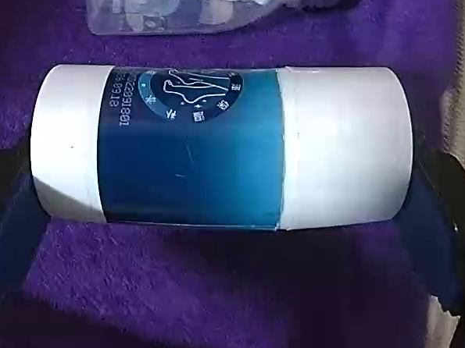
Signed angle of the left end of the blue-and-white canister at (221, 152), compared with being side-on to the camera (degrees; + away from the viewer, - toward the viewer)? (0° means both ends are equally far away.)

-1

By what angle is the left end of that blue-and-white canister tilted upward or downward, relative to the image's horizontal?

Down by 1 degree

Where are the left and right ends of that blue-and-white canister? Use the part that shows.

(30, 145) and (412, 140)

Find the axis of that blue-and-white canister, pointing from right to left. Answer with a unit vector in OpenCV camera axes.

[-1.00, 0.02, -0.04]

